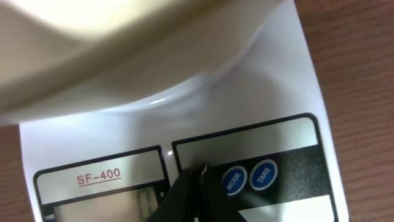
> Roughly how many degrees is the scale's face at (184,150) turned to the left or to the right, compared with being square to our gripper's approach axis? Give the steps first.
Normal (right, down, forward): x=-0.09, y=-0.01, z=-1.00
Fingers: x=0.01, y=-0.44, z=0.90
Result: 5 degrees to the left.
